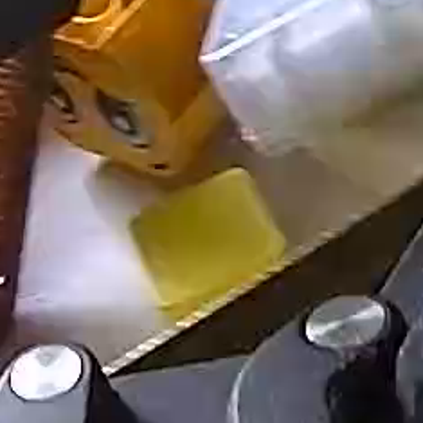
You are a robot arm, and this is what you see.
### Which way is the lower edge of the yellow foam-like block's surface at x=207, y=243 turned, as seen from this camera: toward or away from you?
Toward

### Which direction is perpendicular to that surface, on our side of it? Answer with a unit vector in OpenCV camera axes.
(-0.40, -0.66, -0.64)

